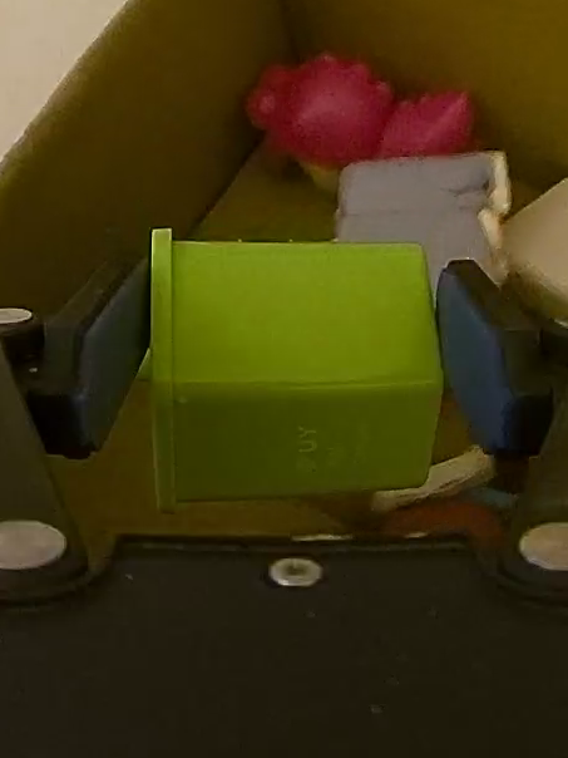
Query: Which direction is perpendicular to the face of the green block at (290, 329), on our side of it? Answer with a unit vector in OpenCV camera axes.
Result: [0.04, -0.39, -0.92]
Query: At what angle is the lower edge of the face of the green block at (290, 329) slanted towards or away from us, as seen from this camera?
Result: 26° towards us
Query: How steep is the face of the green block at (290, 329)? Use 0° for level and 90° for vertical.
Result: 17°
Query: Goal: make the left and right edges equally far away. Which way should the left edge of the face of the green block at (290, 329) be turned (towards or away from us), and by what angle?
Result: Turn it 3° away from us
